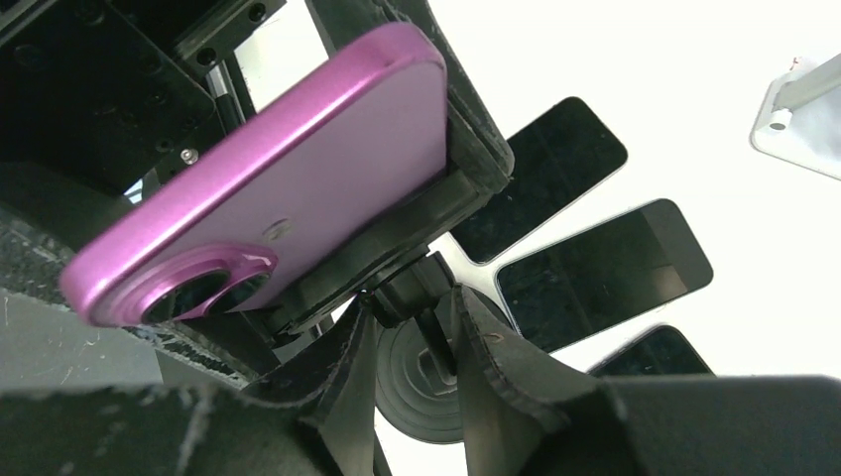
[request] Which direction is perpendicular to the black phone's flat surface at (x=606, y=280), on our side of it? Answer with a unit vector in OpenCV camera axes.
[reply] x=-0.11, y=-0.20, z=-0.97
